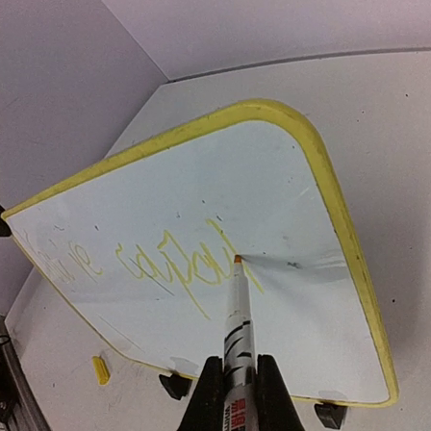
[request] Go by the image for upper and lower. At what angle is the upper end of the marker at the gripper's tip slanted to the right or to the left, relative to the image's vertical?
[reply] 1° to the left
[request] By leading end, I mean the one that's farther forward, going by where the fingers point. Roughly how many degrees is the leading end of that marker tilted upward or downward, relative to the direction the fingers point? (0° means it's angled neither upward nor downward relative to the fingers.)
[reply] 5° downward
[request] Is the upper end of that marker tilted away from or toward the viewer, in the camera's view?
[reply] Away from the viewer
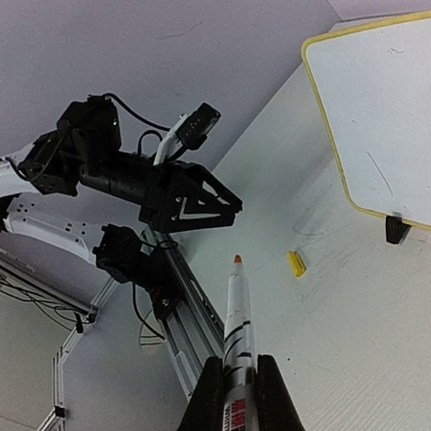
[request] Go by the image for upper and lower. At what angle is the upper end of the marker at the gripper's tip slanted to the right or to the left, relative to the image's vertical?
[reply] 0°
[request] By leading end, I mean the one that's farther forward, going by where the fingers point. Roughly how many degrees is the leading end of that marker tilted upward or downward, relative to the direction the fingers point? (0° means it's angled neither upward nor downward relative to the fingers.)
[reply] 2° upward
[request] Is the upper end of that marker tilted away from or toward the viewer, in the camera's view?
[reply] Away from the viewer
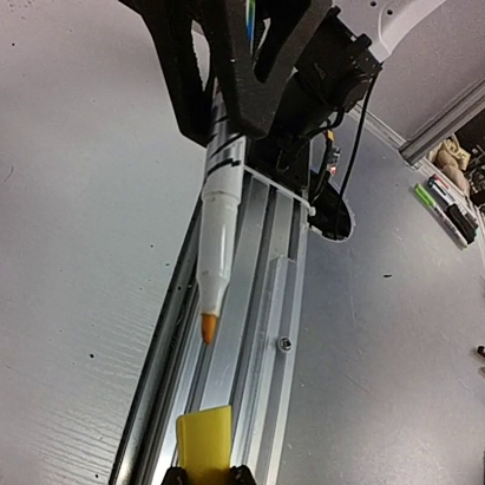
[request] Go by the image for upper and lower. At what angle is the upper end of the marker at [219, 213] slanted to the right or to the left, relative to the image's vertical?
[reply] 5° to the right
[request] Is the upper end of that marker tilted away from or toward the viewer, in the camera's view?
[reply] Away from the viewer
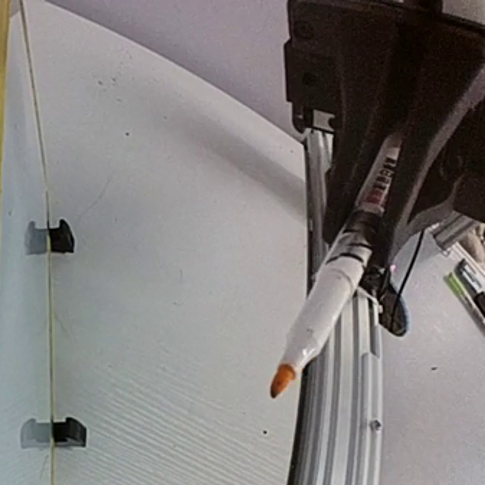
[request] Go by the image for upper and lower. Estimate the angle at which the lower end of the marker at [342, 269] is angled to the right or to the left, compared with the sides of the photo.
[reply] 25° to the left
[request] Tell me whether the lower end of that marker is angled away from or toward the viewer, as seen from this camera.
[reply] Toward the viewer
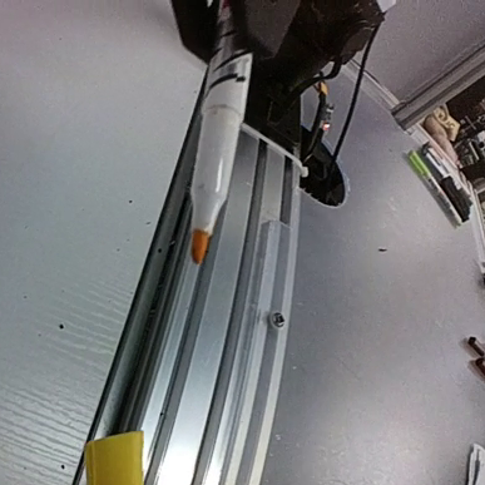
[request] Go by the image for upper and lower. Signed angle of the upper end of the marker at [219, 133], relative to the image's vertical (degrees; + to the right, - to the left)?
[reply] 8
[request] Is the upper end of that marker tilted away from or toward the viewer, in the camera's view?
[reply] Away from the viewer
